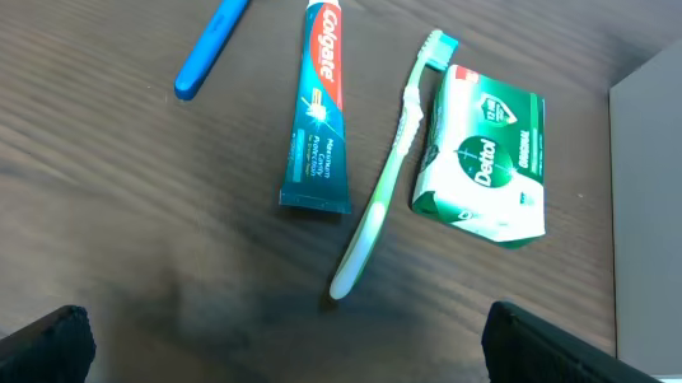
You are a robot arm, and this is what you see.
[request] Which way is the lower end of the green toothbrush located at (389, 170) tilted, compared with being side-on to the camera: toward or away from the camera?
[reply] toward
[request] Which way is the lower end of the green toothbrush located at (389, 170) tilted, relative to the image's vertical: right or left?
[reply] left
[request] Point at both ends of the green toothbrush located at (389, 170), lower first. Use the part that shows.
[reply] (345, 303) and (435, 29)
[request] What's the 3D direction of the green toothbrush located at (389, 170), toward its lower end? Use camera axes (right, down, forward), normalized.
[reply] x=-0.31, y=0.79, z=-0.52
